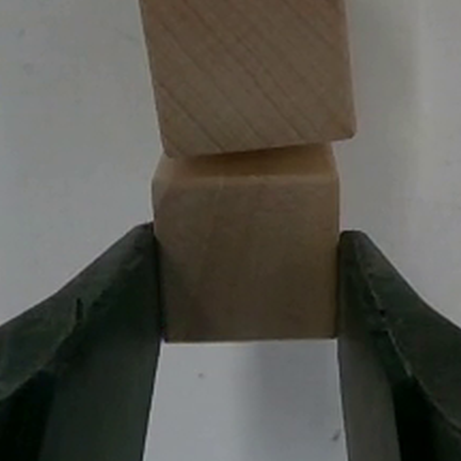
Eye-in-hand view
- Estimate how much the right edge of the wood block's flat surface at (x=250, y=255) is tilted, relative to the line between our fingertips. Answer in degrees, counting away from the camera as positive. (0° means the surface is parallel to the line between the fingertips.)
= -2
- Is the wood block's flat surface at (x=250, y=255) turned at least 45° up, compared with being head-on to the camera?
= no
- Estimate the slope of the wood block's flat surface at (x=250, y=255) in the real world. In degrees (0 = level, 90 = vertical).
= 3°
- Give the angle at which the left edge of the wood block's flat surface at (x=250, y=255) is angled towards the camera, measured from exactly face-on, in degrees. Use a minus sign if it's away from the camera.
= -5
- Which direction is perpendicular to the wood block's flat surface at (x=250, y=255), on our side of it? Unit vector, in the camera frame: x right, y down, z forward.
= [-0.10, 0.43, -0.89]
